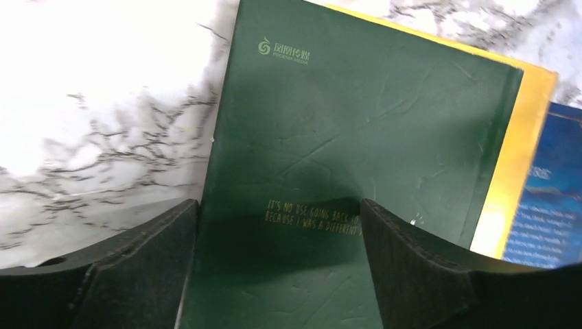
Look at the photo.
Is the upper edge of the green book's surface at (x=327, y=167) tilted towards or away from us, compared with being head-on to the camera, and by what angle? towards by 8 deg
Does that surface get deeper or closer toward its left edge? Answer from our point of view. closer
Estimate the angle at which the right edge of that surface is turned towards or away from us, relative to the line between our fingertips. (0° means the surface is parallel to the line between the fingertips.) away by 10 deg
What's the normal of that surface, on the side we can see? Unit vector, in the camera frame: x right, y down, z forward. x=0.17, y=0.12, z=-0.98
